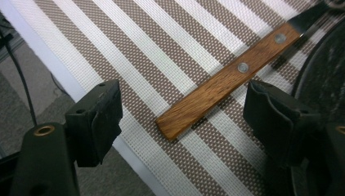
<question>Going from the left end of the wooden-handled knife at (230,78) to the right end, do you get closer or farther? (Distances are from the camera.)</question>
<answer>Farther.</answer>
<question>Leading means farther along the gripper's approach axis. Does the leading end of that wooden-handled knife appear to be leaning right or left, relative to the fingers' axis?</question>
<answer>Right.</answer>
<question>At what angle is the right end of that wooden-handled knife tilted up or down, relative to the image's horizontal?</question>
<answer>Up by 38 degrees.</answer>
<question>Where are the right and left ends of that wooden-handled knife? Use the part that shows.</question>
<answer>(326,3) and (161,132)</answer>
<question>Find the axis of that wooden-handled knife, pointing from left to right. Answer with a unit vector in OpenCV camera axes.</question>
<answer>x=0.79, y=-0.61, z=0.08</answer>
